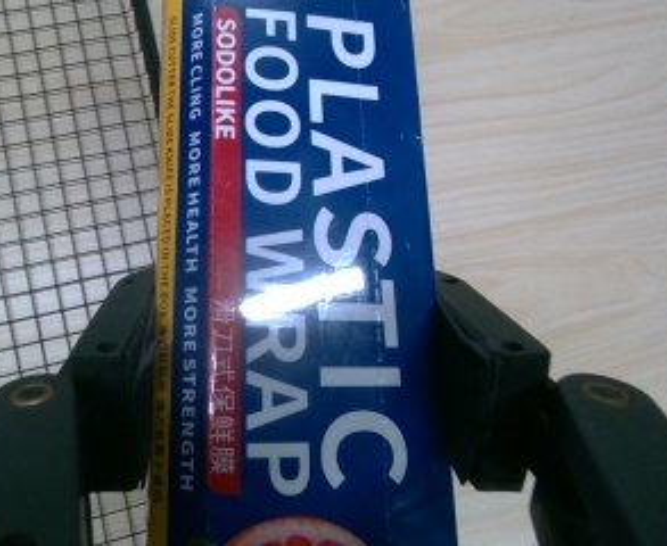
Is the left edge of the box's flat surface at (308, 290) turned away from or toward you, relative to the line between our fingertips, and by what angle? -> 8 degrees toward me
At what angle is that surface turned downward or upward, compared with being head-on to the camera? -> 12 degrees upward
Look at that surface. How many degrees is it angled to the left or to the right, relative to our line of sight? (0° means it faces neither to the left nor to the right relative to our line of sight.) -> 16 degrees to the right
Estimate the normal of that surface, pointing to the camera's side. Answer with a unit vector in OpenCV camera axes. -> x=0.32, y=-0.23, z=-0.92
